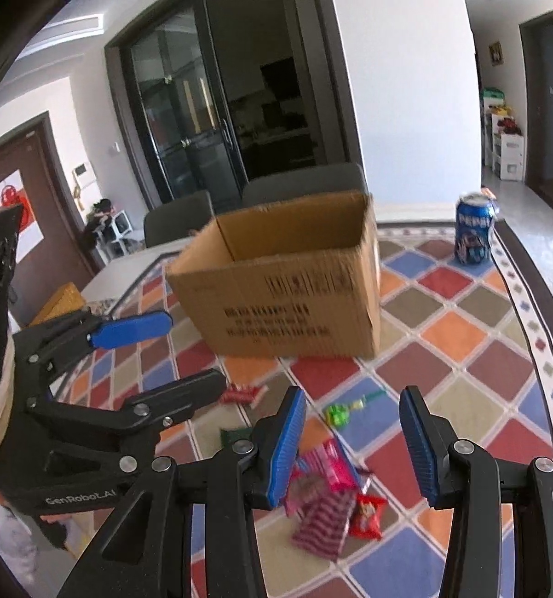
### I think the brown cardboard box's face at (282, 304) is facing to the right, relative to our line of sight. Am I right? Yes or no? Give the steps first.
Normal (right, down, forward): x=-0.29, y=0.68, z=-0.67
Result: no

